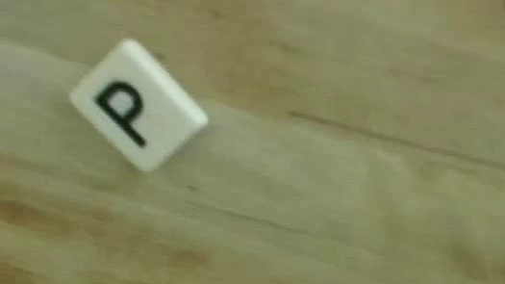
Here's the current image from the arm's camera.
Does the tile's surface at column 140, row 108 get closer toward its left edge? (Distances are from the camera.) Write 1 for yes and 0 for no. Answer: 0
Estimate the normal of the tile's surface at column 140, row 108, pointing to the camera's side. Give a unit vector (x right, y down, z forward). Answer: (-0.40, 0.23, -0.89)
